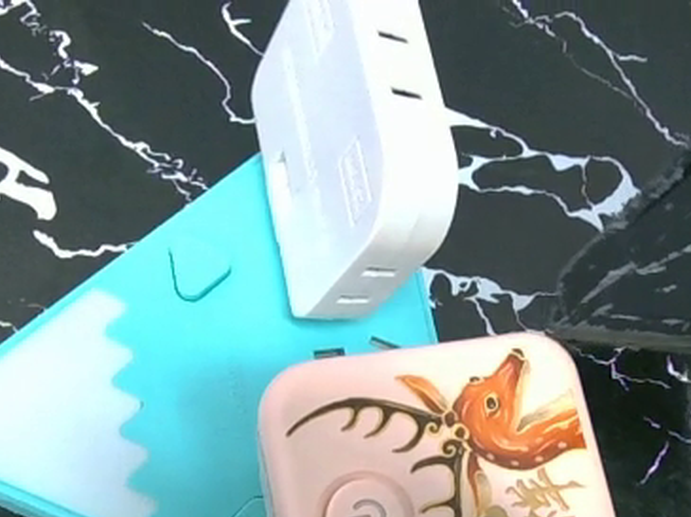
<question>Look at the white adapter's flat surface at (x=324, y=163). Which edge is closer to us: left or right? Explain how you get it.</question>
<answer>Normal (right, down, forward): [-0.88, 0.00, -0.47]
Result: the right edge</answer>
